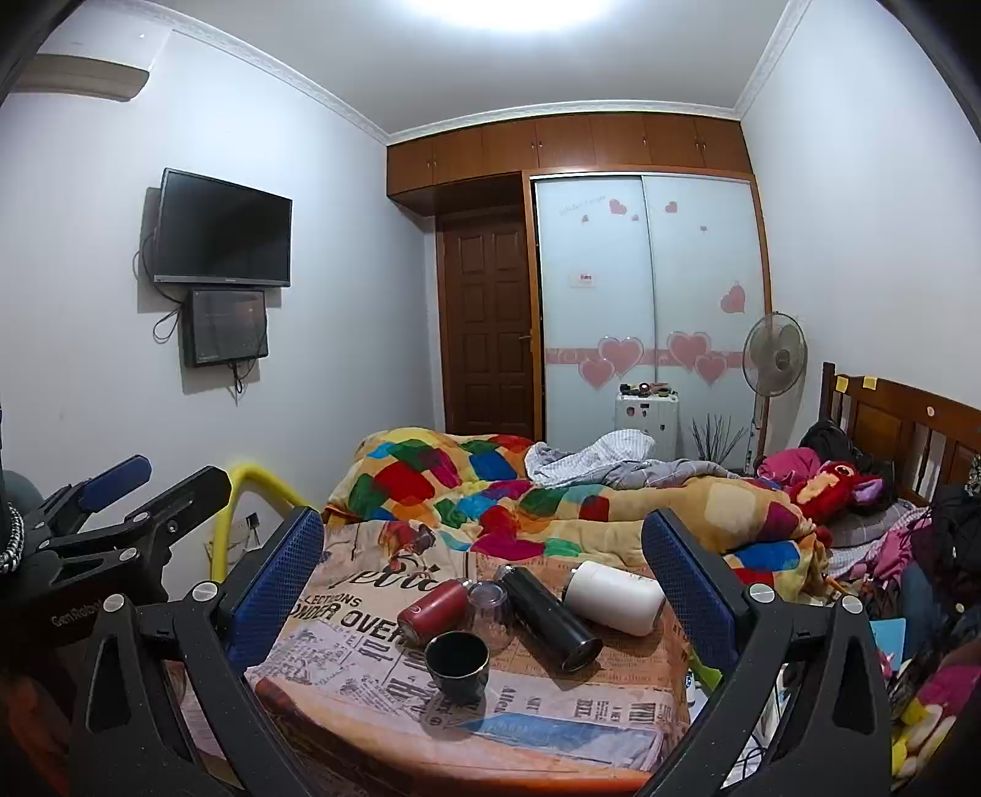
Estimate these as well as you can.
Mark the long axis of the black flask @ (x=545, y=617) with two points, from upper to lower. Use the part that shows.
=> (x=505, y=566) and (x=587, y=666)
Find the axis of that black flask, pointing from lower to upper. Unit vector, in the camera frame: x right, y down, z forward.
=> (-0.40, -0.21, 0.89)
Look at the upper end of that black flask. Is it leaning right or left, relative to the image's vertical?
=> left
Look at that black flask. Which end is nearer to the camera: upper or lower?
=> lower
